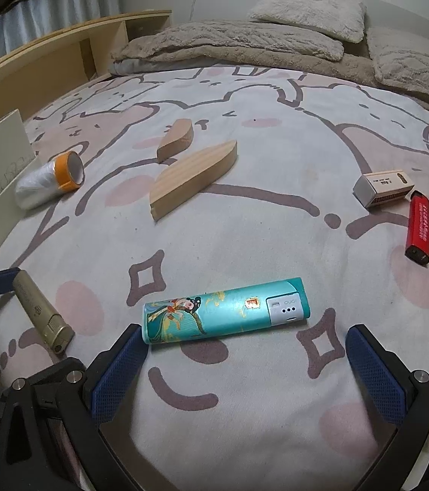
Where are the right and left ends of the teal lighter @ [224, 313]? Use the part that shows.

[306, 295] and [141, 327]

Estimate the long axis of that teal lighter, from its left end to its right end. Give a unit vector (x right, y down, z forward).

[0.98, -0.18, -0.03]

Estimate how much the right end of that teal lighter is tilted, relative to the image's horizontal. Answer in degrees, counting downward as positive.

-11

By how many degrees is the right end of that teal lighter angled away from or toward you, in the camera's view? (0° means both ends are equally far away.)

toward by 3 deg

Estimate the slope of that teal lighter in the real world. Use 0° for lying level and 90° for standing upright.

0 deg

